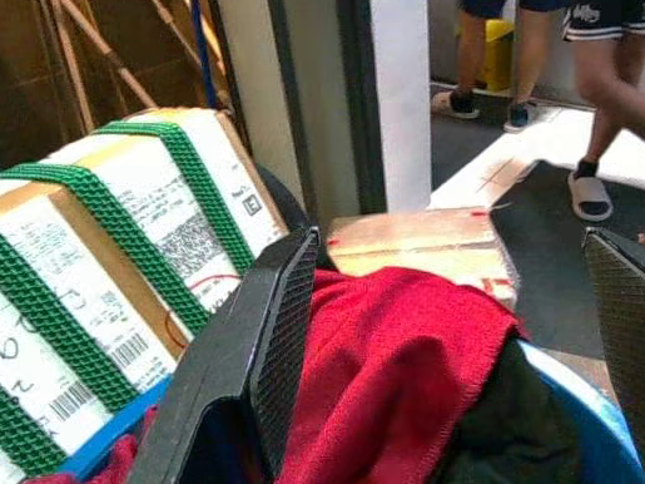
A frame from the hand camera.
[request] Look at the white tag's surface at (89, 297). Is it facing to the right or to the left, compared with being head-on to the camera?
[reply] Right.
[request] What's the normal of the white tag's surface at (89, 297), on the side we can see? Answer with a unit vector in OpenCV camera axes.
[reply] (0.65, -0.09, -0.75)
